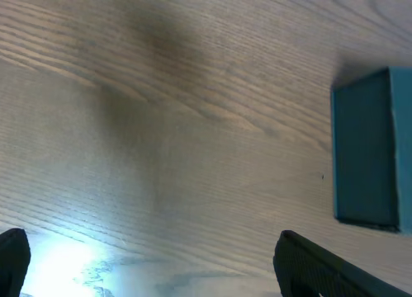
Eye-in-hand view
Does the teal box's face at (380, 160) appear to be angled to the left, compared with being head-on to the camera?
yes
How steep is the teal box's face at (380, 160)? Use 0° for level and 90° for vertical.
89 deg
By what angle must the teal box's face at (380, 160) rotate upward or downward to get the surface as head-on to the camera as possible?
turn it 4 deg downward
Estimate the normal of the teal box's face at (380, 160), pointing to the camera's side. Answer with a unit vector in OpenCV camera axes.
[-0.94, -0.07, -0.32]
